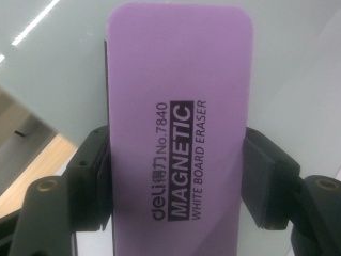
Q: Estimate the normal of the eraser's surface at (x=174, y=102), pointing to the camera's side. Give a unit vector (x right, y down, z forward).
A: (0.13, 0.17, -0.98)
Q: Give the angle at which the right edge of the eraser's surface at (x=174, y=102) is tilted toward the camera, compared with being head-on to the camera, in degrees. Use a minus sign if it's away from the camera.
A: -9
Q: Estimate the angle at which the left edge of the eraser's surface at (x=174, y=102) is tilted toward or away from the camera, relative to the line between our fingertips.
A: 3° toward the camera
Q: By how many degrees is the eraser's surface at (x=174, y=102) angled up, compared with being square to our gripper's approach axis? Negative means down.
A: 7
